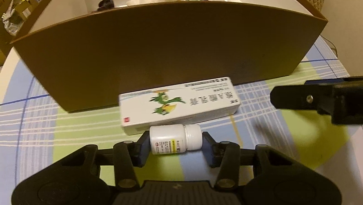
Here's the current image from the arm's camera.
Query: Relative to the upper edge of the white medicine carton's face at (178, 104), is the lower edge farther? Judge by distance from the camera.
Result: No
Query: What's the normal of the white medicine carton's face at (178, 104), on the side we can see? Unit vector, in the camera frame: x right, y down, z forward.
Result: x=0.07, y=-0.48, z=-0.87
